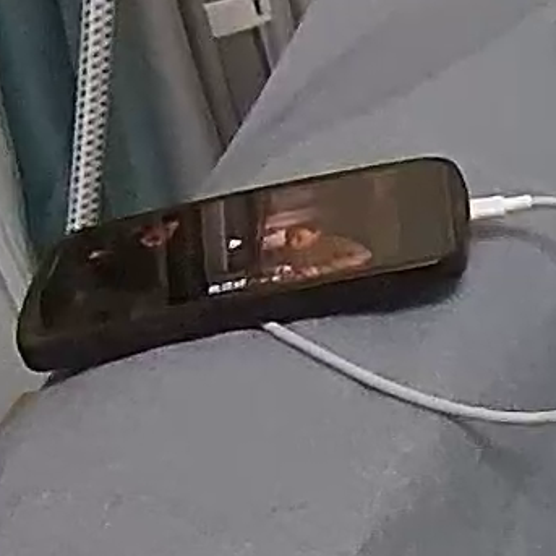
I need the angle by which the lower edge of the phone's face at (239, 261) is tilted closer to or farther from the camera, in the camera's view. Closer by 58°
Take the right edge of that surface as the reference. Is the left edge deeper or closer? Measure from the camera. Deeper
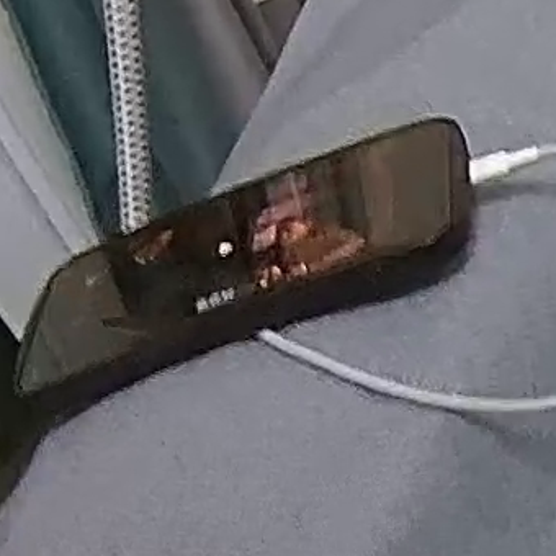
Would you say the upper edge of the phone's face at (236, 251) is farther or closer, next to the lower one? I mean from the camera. Farther
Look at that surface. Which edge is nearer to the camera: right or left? Right
